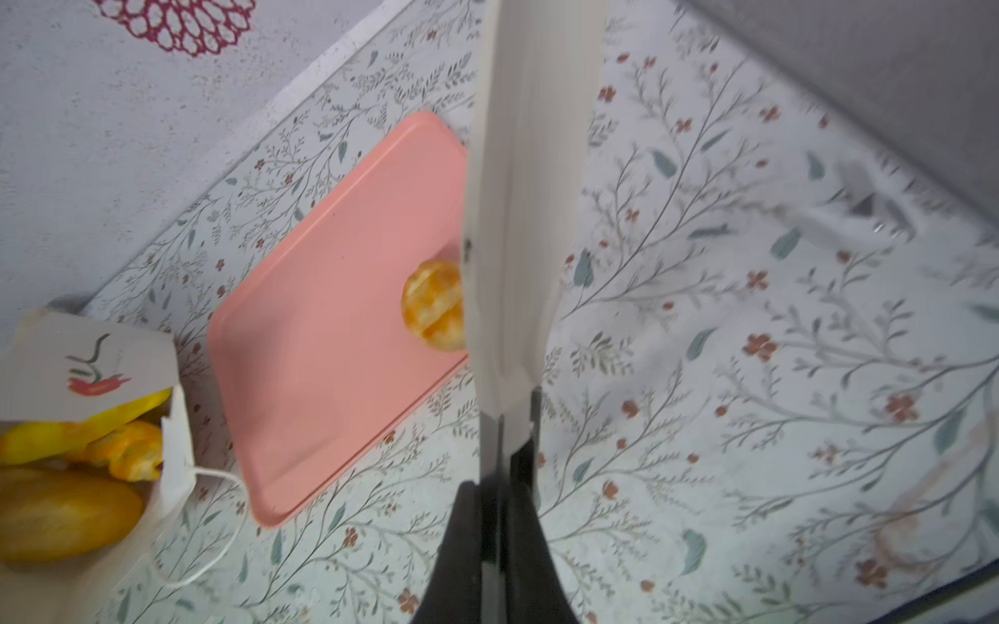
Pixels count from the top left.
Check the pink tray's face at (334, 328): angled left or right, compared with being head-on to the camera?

left

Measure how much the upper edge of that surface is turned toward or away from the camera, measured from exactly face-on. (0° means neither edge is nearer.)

away from the camera by 15°

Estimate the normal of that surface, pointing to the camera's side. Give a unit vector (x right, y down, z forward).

x=-0.29, y=-0.23, z=-0.93

